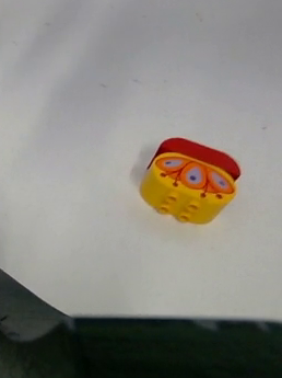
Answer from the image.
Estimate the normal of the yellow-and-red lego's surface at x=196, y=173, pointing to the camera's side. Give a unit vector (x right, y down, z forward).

x=0.30, y=-0.57, z=-0.76

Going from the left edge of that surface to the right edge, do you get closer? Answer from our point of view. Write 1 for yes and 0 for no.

0

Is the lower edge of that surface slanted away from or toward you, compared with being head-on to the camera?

Toward me.

